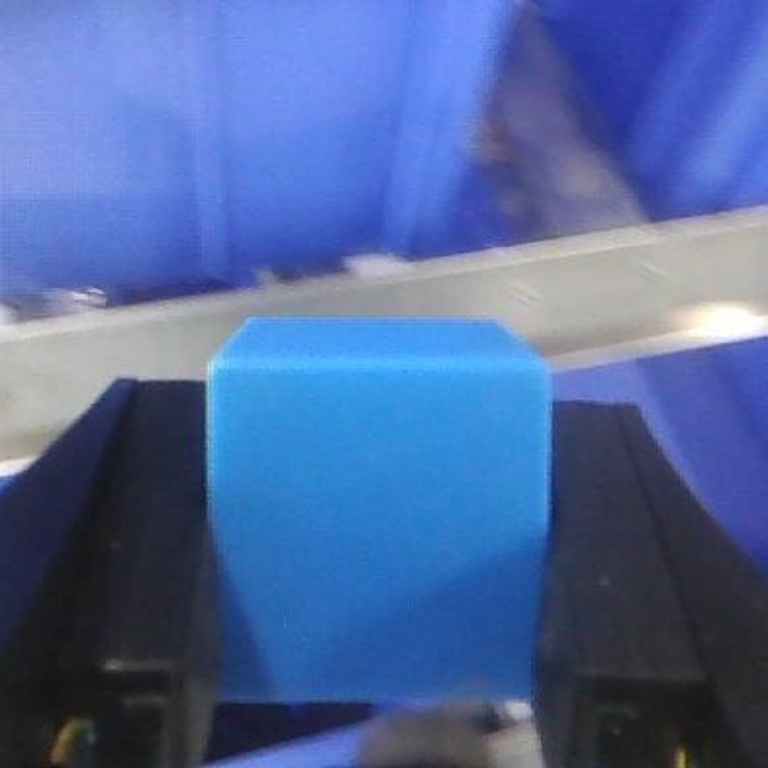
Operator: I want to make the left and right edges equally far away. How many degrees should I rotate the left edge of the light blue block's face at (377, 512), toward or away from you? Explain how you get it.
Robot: Normal (right, down, forward): [0.04, 0.19, -0.98]
Result: Turn it 2° away from me
